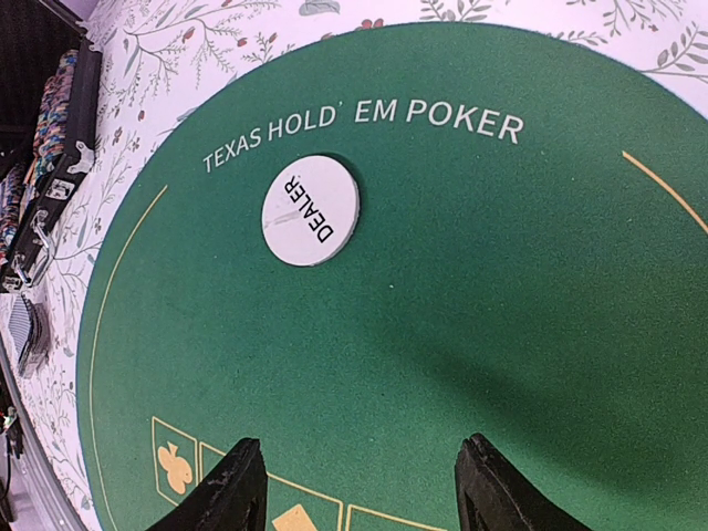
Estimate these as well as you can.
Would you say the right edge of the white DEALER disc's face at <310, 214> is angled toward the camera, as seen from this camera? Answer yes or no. Yes
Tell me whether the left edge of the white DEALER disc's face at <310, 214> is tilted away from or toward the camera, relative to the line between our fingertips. Away
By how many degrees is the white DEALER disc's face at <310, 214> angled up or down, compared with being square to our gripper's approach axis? Up by 32 degrees
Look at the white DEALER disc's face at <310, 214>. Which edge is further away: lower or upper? Upper
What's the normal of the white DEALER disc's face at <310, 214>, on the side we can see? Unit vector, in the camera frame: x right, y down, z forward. (-0.44, -0.09, -0.89)
